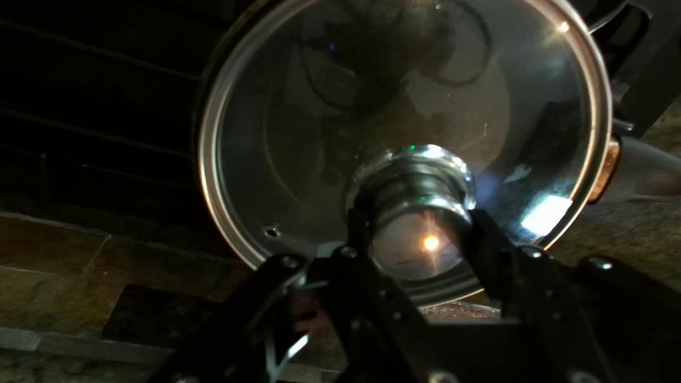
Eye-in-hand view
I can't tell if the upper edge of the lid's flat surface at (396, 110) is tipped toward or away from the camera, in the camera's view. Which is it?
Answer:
toward
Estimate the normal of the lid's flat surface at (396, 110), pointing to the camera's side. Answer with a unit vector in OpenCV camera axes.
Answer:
[0.06, 0.55, -0.83]
